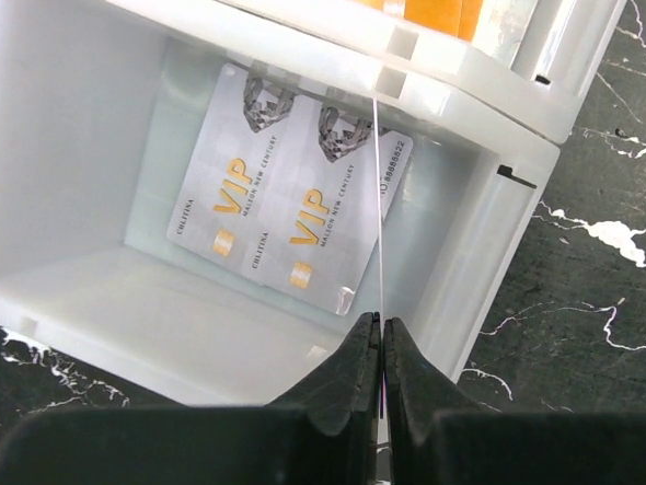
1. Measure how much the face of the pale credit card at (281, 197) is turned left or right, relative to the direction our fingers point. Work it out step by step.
Normal (right, down, forward): x=-0.26, y=0.16, z=-0.95
Fingers: x=0.09, y=-0.73, z=0.67
Result: 9 deg left
